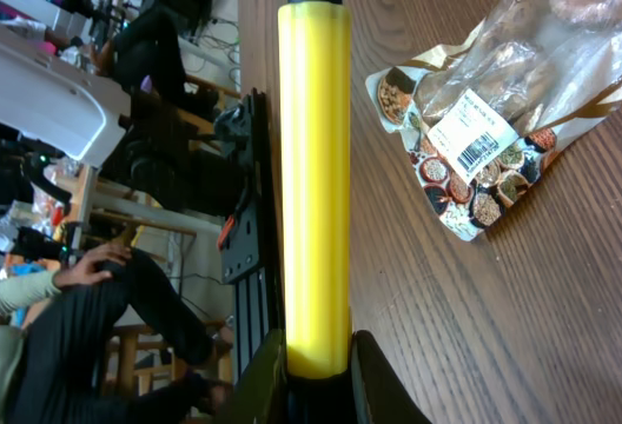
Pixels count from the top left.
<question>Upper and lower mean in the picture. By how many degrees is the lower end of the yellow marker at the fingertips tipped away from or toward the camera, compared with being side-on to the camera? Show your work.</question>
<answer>Ends: lower (318, 378); upper (312, 1)
Axis, upper to lower (right, down, forward): (0.02, 0.99, 0.10)
Result: 4 degrees away.</answer>
